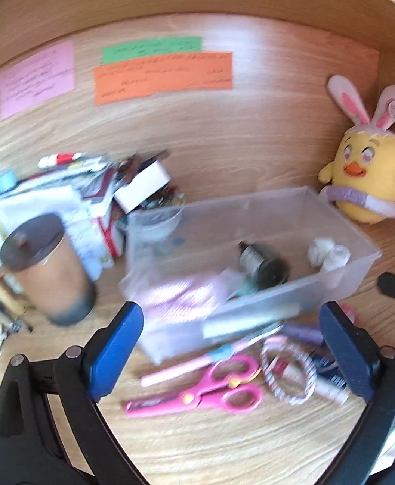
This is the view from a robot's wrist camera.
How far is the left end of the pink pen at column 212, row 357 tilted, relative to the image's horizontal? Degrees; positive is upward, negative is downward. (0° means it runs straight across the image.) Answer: -23
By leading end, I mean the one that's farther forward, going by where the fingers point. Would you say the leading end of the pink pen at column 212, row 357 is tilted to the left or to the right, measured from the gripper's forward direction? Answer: To the right.
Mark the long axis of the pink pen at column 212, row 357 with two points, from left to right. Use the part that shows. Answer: column 140, row 383 and column 281, row 324
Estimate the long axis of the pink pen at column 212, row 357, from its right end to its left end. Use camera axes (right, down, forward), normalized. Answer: [-0.93, 0.36, -0.10]
